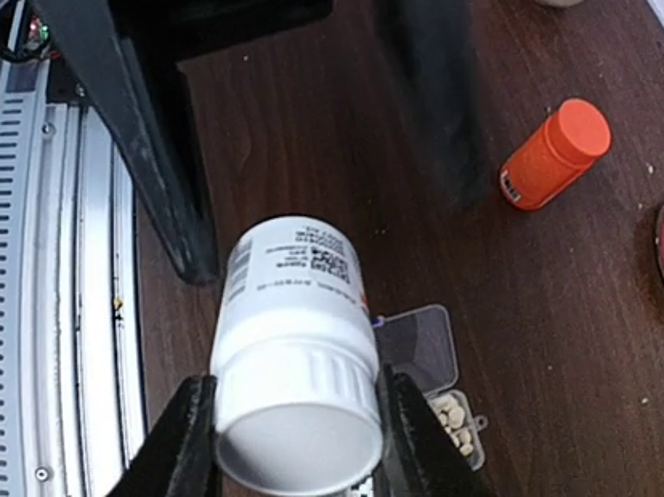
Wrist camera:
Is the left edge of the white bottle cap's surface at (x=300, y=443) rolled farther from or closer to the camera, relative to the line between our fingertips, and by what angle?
0°

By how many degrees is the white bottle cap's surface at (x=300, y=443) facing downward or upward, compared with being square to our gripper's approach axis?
Up by 14°

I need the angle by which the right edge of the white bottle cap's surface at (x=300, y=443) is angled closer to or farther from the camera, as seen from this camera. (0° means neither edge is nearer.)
Farther by 1°

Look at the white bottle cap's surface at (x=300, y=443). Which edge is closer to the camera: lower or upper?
Upper

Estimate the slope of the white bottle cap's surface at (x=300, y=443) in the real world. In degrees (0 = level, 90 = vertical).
44°

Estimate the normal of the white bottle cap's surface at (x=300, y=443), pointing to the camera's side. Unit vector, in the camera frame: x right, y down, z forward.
x=0.07, y=0.42, z=-0.91

